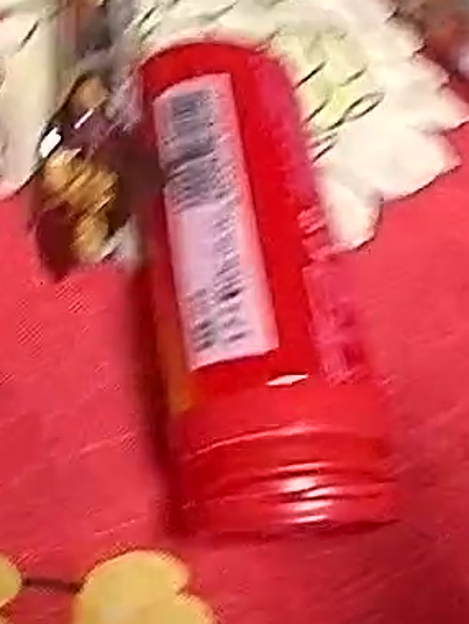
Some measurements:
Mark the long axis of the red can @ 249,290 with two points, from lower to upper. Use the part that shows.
294,539 and 212,38
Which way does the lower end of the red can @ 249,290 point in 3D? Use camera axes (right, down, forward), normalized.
x=0.13, y=0.90, z=-0.42
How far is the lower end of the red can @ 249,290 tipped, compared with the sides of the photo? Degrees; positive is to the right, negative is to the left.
9
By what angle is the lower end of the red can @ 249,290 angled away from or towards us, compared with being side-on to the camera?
28 degrees towards us.
